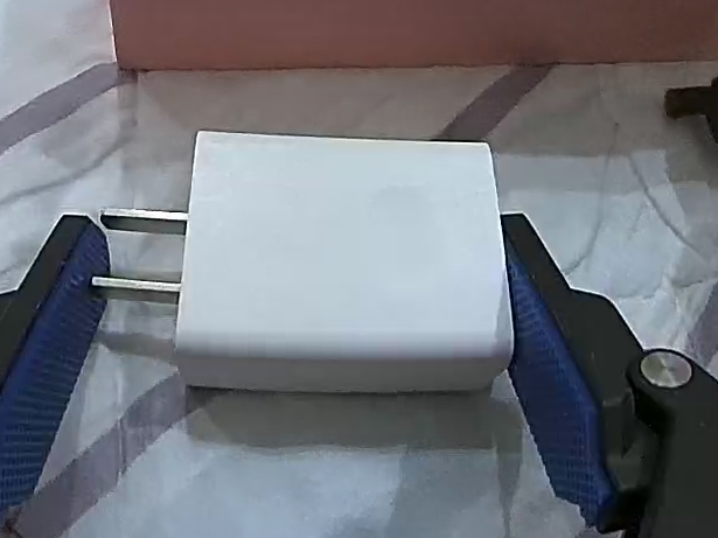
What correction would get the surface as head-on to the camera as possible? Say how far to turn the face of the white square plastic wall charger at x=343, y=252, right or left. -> Turn it 9° left
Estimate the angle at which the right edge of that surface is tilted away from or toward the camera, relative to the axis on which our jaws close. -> 4° away from the camera
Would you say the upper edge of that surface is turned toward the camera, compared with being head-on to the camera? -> No
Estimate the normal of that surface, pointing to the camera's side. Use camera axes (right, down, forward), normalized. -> [0.17, -0.36, -0.92]
